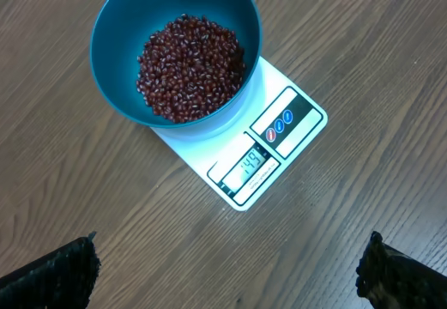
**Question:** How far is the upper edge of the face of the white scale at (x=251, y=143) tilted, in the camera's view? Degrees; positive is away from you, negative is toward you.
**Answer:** 6

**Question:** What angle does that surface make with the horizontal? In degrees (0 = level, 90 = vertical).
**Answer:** 6 deg

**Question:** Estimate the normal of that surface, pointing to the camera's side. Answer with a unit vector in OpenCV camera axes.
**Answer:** x=-0.10, y=-0.07, z=-0.99

